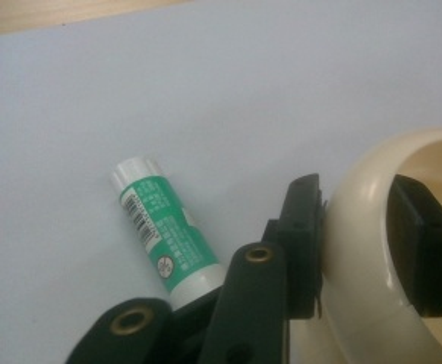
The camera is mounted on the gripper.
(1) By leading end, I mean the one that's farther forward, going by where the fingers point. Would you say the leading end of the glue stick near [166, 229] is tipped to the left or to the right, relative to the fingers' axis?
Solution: To the left.
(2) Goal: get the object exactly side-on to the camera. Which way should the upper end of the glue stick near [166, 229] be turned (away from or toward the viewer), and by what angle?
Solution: Turn it toward the viewer by 30 degrees.
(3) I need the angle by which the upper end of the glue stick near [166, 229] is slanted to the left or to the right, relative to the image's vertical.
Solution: To the left by 30 degrees.
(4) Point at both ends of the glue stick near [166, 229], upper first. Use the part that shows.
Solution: [127, 160] and [204, 295]
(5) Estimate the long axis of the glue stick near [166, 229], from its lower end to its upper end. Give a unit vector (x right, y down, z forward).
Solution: x=-0.47, y=-0.72, z=0.51
